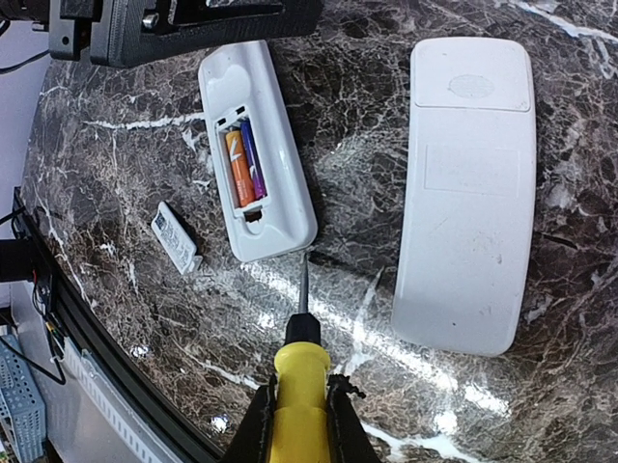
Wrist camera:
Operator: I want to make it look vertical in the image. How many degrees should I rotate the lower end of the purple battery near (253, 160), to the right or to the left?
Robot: Turn it left by 13°
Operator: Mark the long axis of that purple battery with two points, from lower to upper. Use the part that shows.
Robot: (262, 198) and (244, 121)
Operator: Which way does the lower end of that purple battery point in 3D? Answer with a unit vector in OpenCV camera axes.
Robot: x=0.25, y=0.97, z=-0.04
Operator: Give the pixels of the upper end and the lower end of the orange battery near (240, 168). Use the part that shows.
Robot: (231, 131) and (249, 205)
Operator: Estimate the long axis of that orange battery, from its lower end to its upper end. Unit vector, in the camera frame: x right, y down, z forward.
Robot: x=-0.26, y=-0.96, z=0.08
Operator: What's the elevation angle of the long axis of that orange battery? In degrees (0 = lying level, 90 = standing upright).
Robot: 2°
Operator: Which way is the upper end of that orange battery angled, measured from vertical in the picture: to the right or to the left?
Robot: Left
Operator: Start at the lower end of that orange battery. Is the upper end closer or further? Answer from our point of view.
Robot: Further
